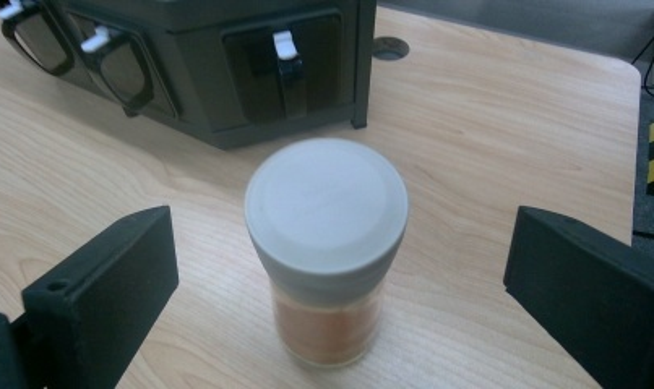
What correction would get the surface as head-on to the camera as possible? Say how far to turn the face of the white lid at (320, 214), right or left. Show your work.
Normal (right, down, forward): (0.00, -0.57, -0.82)
Result: Turn it right by 1 degree
